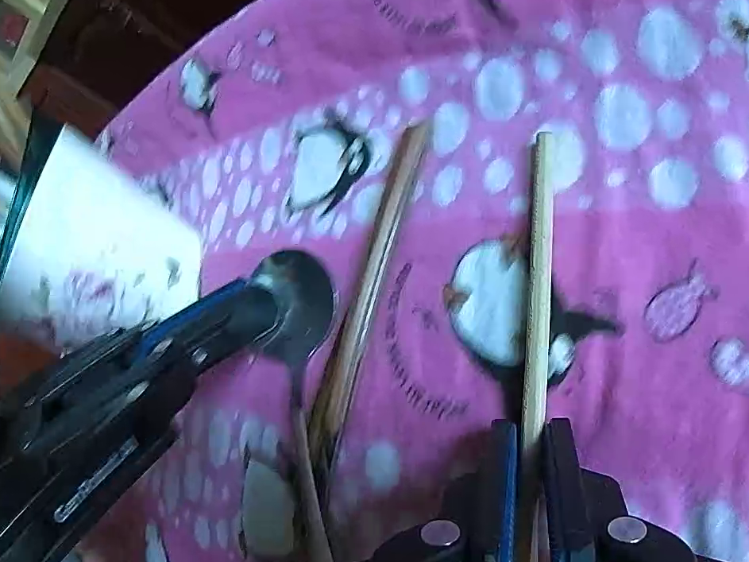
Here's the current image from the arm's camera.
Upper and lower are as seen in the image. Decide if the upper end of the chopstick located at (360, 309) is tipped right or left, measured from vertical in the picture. Right
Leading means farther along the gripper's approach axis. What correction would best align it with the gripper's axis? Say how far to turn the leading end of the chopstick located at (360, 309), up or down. Turn it 65° down
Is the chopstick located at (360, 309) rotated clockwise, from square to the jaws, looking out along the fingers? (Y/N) Y
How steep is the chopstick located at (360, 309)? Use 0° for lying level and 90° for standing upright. 1°
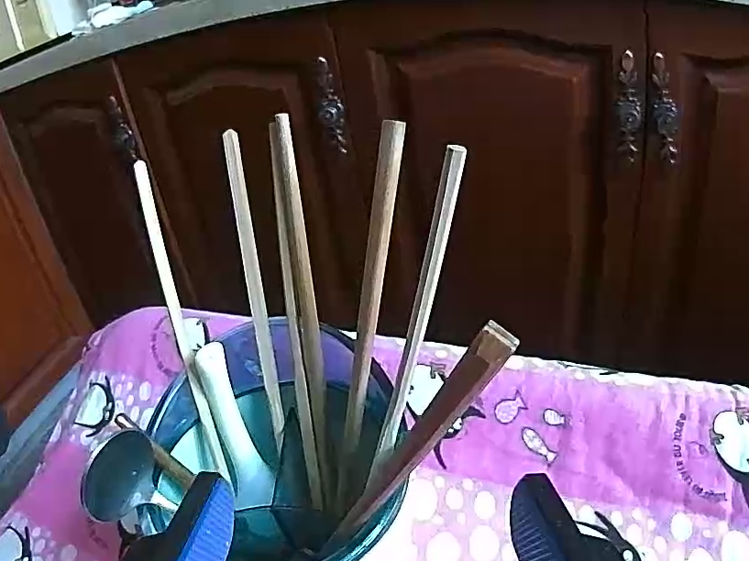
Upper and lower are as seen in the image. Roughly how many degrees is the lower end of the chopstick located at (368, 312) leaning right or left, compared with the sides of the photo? 8° left
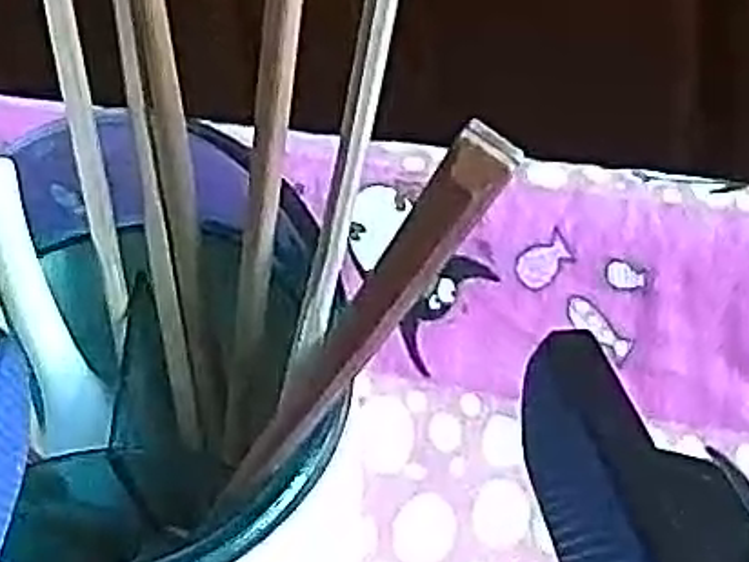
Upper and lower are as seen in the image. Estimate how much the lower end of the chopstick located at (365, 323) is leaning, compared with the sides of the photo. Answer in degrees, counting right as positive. -36
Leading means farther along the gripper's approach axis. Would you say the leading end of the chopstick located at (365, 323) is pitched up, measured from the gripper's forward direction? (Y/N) N
